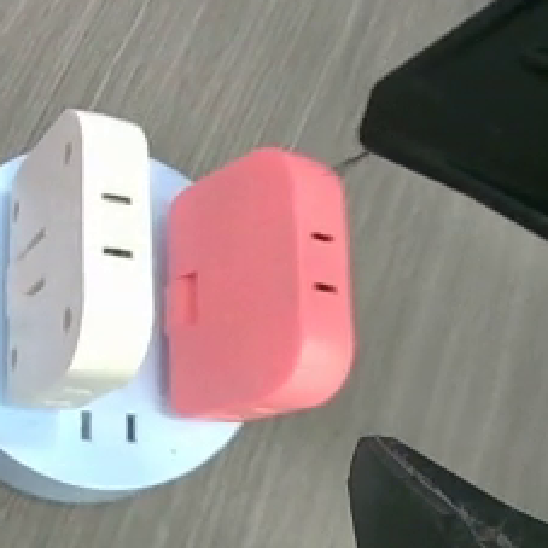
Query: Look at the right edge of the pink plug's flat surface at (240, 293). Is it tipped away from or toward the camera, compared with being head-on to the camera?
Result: toward
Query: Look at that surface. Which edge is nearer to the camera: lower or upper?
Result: lower
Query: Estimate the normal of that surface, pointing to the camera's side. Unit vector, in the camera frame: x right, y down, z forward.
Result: x=-0.73, y=-0.16, z=-0.66
